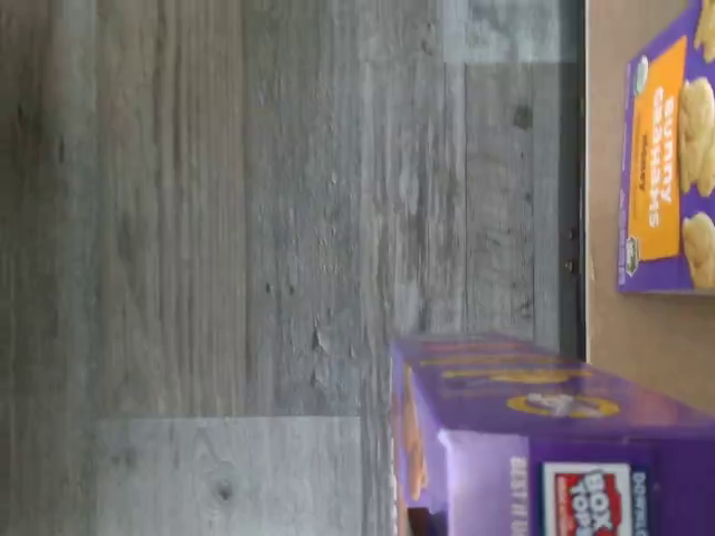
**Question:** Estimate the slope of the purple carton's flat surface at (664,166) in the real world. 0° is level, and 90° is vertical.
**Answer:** 89 degrees.

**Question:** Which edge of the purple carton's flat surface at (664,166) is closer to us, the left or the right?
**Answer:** Right.

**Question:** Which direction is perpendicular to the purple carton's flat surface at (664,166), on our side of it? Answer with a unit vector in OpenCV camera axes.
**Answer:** [-1.00, -0.03, 0.03]

